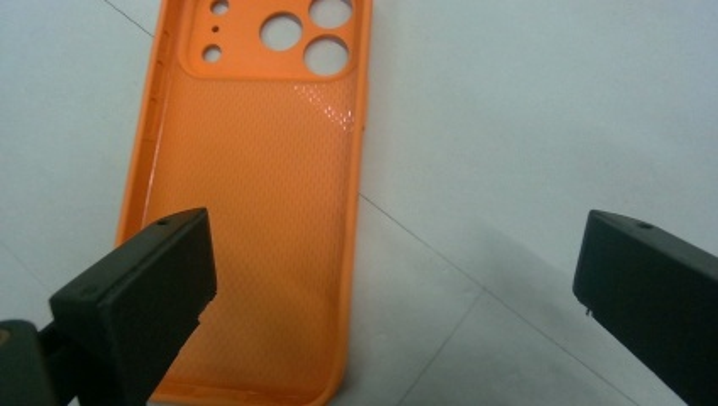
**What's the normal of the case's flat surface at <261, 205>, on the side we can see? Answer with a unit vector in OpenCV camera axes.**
(-0.06, -0.20, -0.98)

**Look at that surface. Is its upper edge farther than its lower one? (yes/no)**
Yes.

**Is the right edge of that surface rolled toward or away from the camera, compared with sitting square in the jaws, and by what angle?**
Toward by 4 deg.

